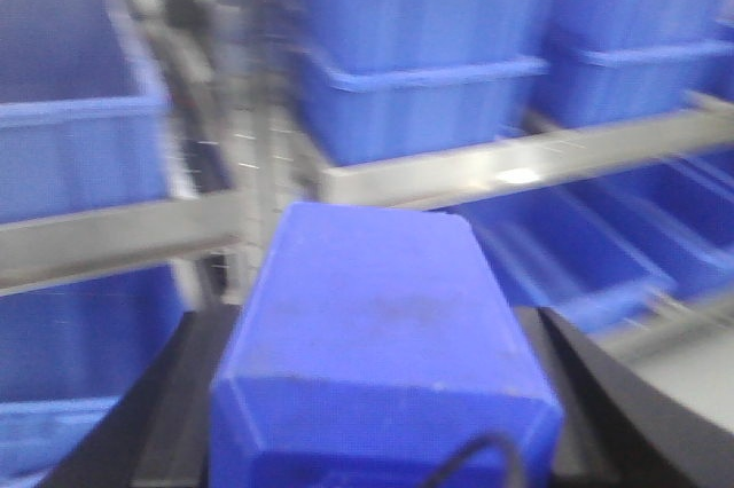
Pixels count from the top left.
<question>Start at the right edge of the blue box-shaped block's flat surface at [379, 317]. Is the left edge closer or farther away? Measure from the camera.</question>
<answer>closer</answer>
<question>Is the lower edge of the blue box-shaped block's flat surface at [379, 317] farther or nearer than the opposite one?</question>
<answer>nearer</answer>
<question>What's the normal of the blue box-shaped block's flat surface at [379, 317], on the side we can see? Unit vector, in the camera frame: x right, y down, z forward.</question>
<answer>x=0.07, y=-0.89, z=-0.44</answer>
